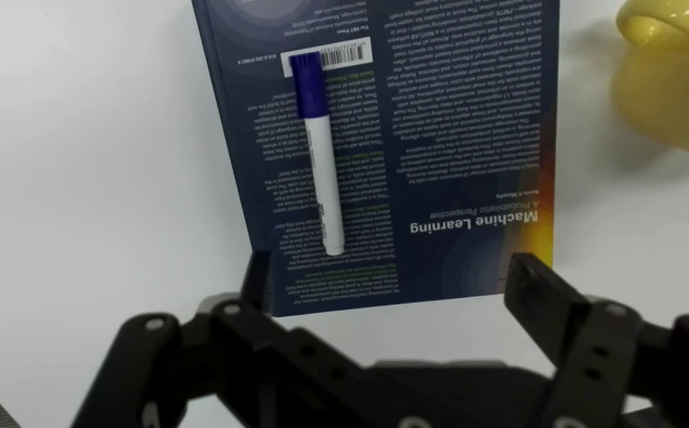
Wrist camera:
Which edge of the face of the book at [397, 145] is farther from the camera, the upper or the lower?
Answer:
Lower.
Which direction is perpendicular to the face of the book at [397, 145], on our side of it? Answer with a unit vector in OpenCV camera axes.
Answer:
x=0.00, y=0.36, z=-0.93
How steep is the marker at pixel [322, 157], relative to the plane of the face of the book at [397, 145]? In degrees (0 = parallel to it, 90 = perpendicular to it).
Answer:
1°.
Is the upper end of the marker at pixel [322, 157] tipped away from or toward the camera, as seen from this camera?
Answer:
Toward.
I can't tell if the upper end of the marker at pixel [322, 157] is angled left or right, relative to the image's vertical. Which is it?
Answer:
Left.
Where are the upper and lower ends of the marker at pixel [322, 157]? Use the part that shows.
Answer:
[304, 53] and [338, 255]
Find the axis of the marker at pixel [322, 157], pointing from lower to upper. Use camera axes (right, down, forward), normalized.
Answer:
x=-0.14, y=-0.92, z=-0.37
